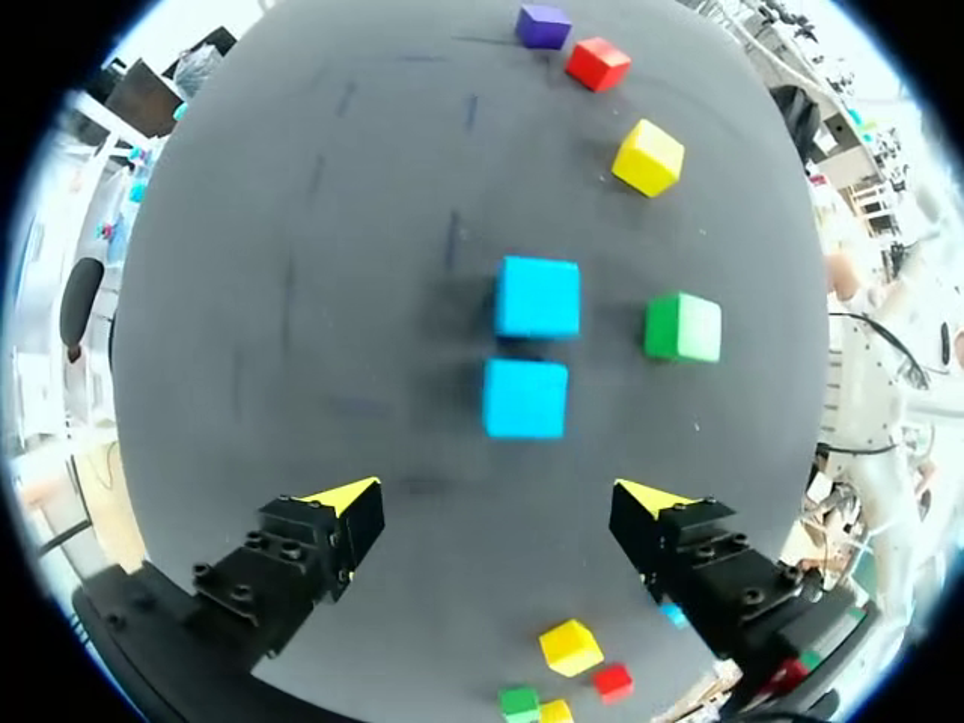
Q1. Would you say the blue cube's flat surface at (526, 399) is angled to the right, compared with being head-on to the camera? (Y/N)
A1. Y

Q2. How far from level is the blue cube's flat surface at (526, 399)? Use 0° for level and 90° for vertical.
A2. 1 degree

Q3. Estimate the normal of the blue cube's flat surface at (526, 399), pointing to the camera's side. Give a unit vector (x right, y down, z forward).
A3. x=0.09, y=0.01, z=-1.00

